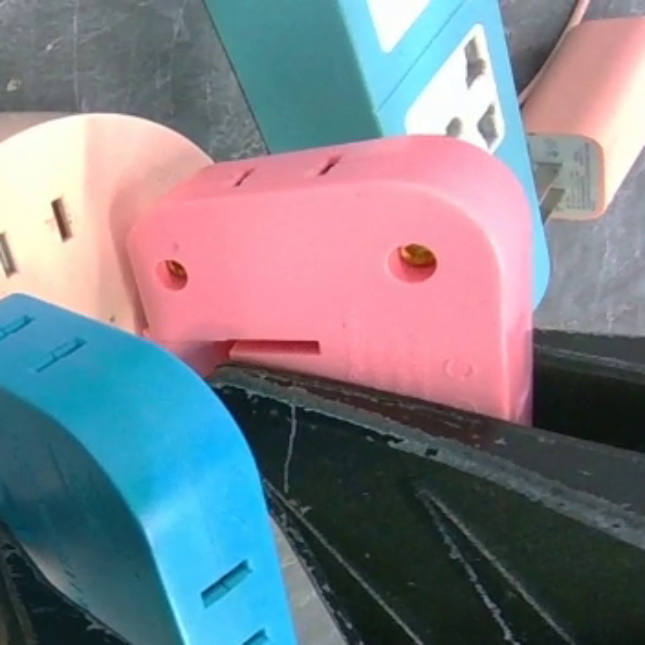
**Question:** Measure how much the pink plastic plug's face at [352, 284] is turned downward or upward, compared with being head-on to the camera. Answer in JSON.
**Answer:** {"direction": "down", "degrees": 29}

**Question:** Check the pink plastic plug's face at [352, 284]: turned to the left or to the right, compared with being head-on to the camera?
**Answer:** Left.

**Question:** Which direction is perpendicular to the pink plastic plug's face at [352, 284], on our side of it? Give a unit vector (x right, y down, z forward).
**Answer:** x=-0.31, y=0.50, z=-0.81

